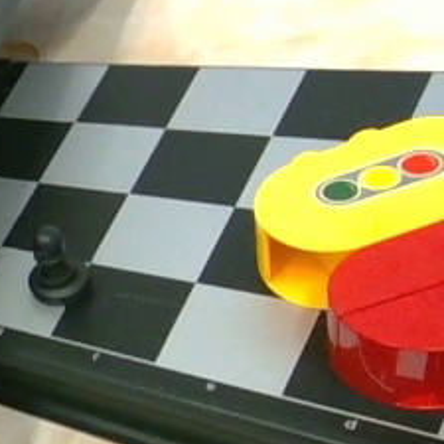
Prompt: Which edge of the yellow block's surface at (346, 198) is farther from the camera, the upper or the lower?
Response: upper

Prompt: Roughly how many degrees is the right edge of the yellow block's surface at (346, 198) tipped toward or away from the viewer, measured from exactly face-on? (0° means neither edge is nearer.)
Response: 4° toward

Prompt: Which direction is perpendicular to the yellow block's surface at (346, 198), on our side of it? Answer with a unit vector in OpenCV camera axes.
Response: x=-0.11, y=-0.65, z=-0.75

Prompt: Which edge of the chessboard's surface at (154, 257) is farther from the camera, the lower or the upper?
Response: upper

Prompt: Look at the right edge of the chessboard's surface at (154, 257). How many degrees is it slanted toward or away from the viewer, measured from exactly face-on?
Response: 8° toward

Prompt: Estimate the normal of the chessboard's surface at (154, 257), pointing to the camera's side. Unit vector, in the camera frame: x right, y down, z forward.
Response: x=-0.07, y=-0.64, z=-0.77

